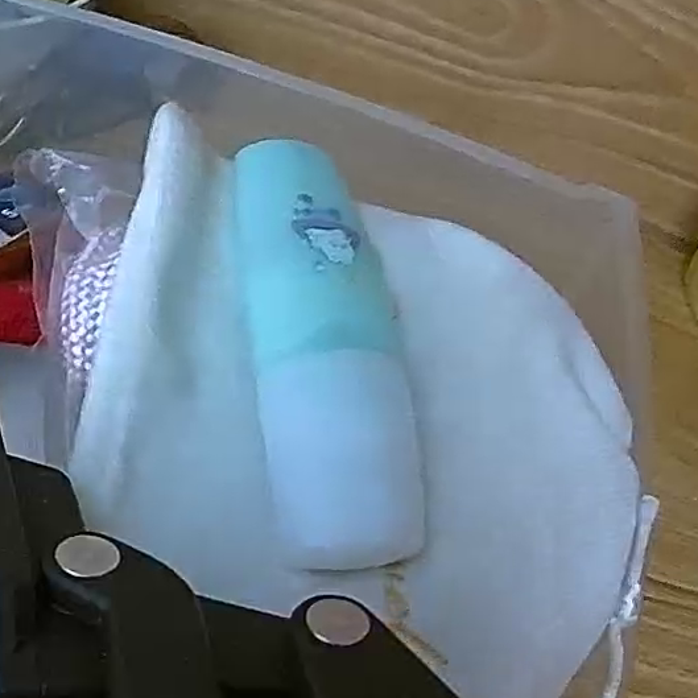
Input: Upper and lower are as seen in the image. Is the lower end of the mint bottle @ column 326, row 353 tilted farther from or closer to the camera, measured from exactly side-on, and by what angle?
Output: 28° closer.
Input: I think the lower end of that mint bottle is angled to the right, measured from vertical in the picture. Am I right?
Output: Yes.
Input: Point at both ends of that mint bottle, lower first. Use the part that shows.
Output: column 351, row 573 and column 281, row 134
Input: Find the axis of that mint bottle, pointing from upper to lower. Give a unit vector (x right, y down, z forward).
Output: x=0.18, y=0.88, z=-0.44
